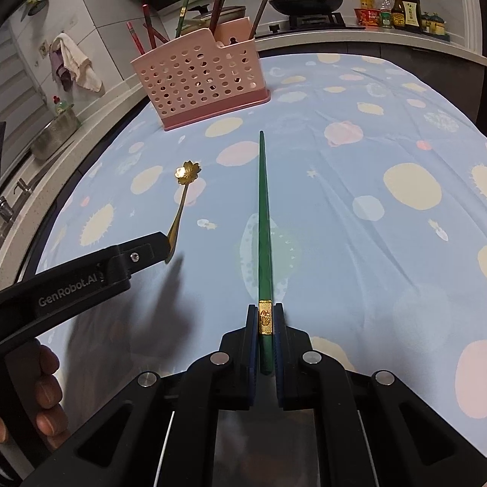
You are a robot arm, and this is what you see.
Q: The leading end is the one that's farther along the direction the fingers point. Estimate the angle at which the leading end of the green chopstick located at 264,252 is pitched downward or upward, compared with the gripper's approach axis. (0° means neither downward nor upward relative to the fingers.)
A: Upward by 39°
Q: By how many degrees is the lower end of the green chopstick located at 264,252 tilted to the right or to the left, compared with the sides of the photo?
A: To the right by 1°
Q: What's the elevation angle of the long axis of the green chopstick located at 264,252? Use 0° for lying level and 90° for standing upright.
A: 4°
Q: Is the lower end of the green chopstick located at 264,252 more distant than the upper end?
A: No
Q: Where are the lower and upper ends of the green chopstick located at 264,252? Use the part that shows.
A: 267,375 and 261,130
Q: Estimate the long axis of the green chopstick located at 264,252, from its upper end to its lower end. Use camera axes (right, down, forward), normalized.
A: x=-0.04, y=0.78, z=-0.62
